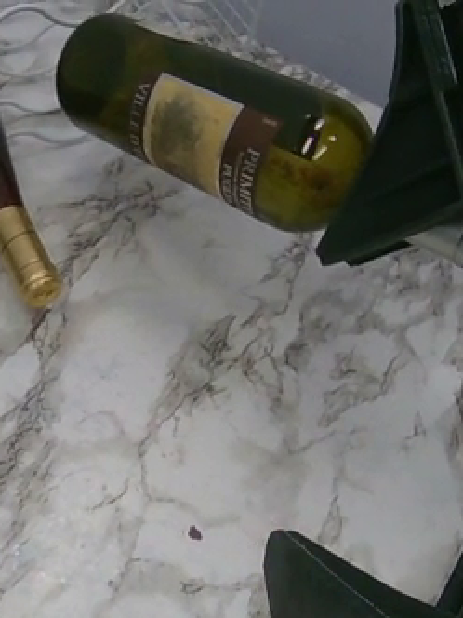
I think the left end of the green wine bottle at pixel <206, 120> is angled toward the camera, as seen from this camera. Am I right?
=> no
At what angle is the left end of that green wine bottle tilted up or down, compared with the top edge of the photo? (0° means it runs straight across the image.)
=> 25 degrees up
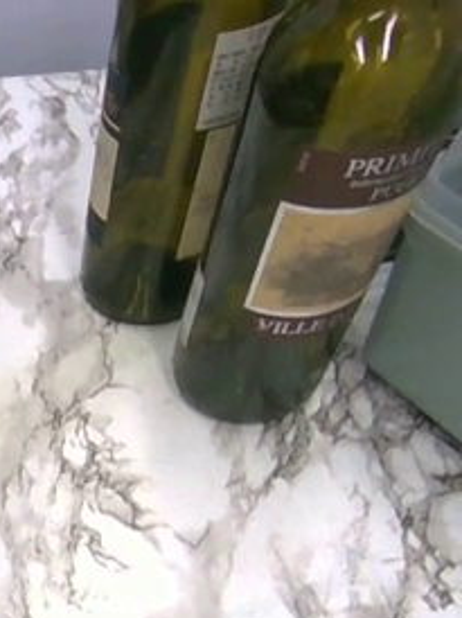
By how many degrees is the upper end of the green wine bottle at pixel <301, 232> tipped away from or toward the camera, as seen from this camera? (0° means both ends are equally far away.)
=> 39 degrees toward
